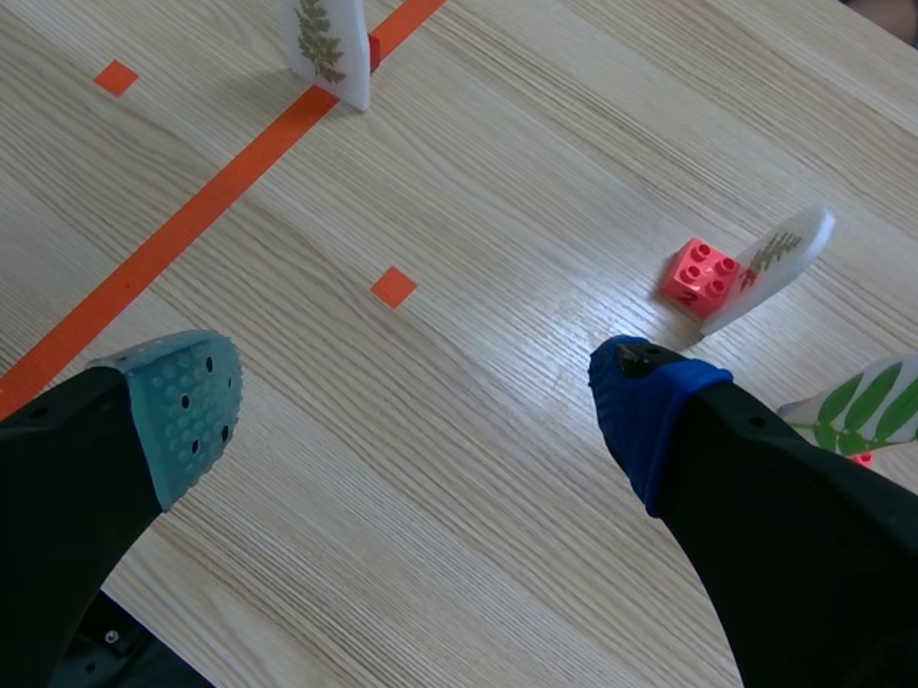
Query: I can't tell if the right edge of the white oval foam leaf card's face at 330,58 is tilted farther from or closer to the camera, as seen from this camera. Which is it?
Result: closer to the camera
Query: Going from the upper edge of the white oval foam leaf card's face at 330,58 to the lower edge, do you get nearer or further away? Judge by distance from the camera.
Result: further away
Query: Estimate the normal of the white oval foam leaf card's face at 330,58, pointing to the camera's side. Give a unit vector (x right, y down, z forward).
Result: (-0.48, 0.82, -0.31)
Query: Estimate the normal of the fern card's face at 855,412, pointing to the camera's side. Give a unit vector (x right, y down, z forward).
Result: (-0.88, -0.48, -0.02)
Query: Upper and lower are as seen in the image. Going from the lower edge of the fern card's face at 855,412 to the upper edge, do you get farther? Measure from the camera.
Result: yep
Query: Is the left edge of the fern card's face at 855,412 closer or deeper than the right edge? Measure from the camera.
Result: deeper
